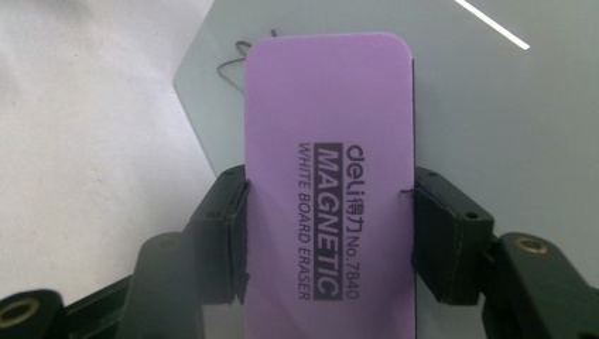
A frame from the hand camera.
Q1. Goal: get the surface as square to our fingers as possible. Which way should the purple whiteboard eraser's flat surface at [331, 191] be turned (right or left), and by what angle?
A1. turn it right by 8°

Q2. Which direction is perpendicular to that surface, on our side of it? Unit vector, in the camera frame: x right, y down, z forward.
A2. [-0.13, 0.02, -0.99]

